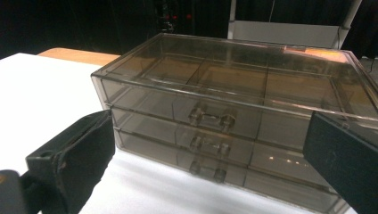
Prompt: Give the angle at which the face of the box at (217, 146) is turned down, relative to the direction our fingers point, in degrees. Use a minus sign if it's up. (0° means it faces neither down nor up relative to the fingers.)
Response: 19

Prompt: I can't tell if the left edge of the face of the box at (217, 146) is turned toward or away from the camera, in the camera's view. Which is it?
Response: away

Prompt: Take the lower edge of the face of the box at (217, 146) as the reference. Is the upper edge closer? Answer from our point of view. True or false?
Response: true

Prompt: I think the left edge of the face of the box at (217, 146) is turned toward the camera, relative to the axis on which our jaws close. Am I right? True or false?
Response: false

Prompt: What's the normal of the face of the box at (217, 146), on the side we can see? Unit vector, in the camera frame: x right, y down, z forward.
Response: [-0.35, 0.56, -0.75]

